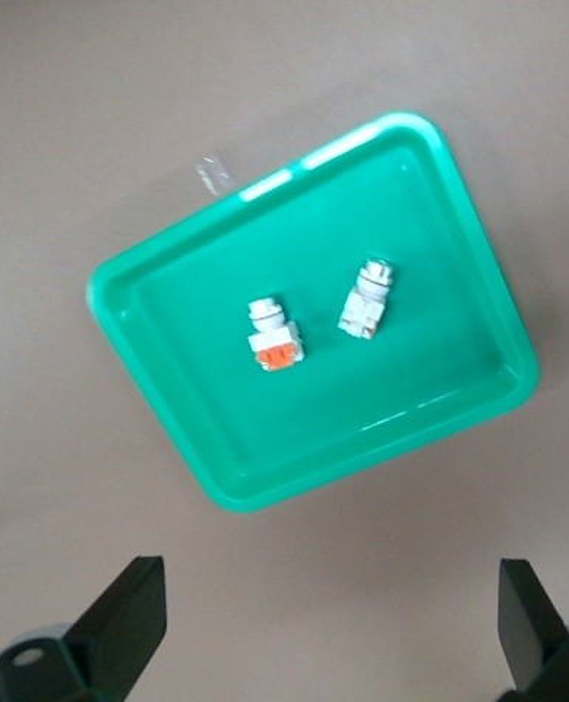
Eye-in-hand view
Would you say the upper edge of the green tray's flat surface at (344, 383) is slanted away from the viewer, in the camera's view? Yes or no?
No.
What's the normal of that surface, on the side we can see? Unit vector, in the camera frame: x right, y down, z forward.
[-0.21, 0.32, -0.92]
